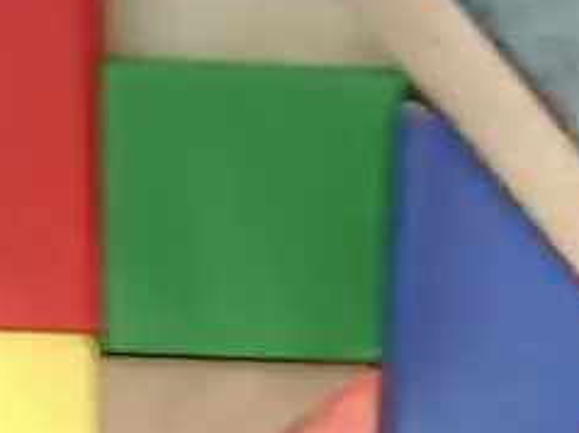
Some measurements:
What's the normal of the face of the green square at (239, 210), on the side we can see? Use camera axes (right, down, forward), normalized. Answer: x=-0.02, y=0.23, z=-0.97
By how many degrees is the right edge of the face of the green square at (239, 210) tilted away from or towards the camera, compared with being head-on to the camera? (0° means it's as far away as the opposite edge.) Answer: 4° towards the camera.
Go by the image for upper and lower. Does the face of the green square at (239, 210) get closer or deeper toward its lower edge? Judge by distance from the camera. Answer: Deeper.
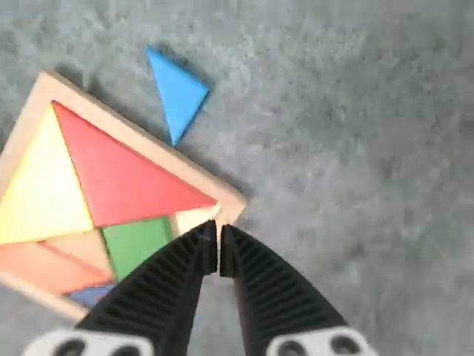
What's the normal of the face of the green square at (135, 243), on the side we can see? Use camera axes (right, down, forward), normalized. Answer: x=0.04, y=0.29, z=-0.96
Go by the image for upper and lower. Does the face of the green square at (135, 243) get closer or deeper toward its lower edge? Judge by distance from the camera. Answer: Deeper.
